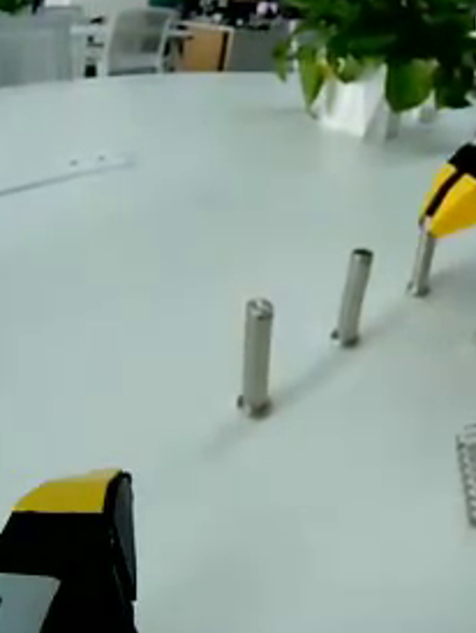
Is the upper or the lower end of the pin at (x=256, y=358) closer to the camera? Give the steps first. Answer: Ends: lower (x=254, y=417); upper (x=260, y=298)
Axis, upper to lower (right, down, forward): (-0.03, 0.82, 0.57)
Result: Upper.
